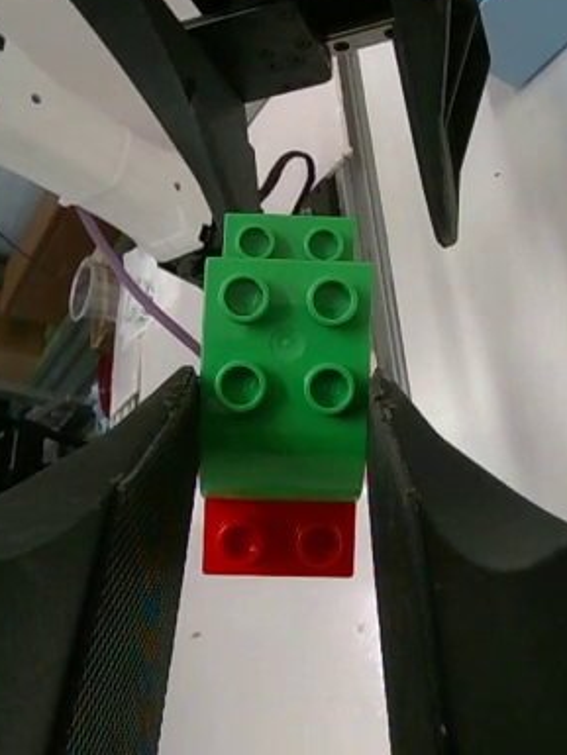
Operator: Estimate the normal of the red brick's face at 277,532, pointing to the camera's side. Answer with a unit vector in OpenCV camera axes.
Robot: x=0.02, y=0.03, z=-1.00
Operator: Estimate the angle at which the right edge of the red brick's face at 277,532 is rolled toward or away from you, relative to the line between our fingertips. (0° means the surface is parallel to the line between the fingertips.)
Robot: 3 degrees away from me
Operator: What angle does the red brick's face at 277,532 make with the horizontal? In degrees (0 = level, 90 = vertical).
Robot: 62 degrees
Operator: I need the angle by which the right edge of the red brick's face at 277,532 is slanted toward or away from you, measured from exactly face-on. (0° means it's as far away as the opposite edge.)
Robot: 1 degree away from me
